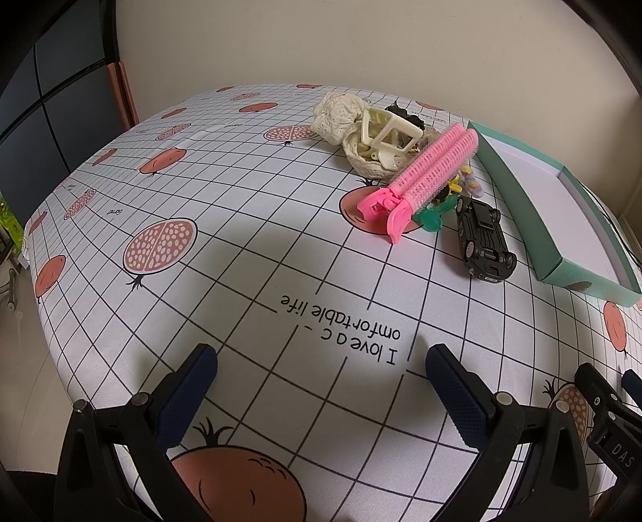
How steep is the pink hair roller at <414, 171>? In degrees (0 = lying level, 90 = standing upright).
31°
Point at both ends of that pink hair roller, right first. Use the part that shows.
<462, 125> and <365, 219>
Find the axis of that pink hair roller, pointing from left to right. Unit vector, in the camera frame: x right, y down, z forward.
[0.71, -0.70, -0.08]
